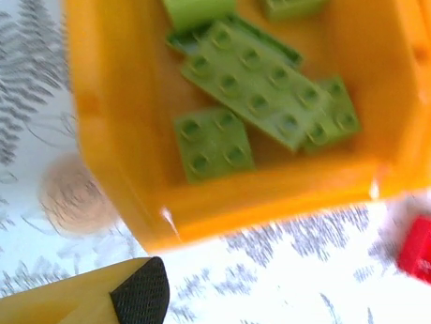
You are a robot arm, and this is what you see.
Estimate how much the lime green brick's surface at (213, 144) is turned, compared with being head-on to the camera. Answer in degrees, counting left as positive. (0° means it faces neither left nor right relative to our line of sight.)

5

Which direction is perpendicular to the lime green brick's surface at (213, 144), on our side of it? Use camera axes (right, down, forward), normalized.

x=-0.09, y=-0.04, z=-1.00

